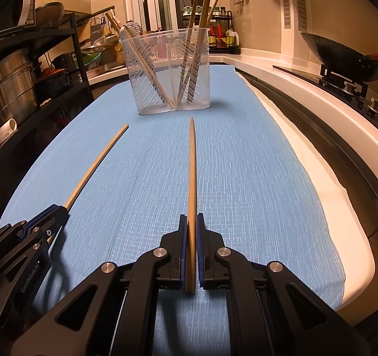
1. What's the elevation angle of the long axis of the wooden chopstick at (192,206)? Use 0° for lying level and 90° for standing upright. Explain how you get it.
Ends: lower (191,293); upper (193,117)
Axis, upper to lower (right, down, forward): (-0.02, 0.70, -0.71)
Up: (-0.09, -0.71, -0.70)
Result: 0°
